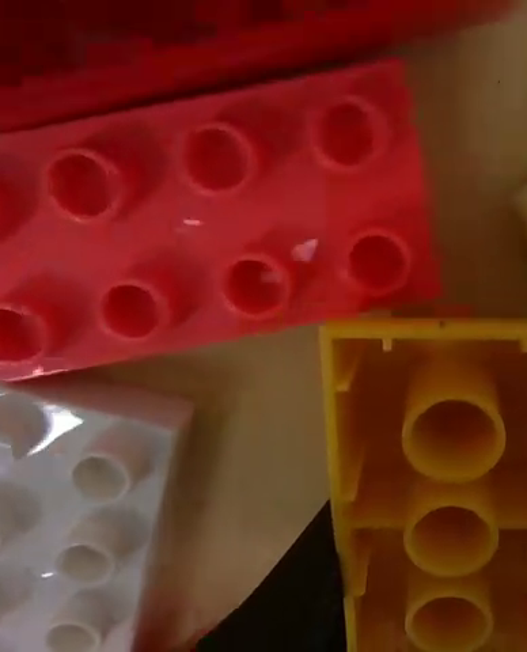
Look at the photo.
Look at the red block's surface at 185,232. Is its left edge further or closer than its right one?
Further.
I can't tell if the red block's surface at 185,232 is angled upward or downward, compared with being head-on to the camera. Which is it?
Down.
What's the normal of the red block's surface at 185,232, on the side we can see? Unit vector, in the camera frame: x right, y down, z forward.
x=-0.24, y=0.32, z=-0.92
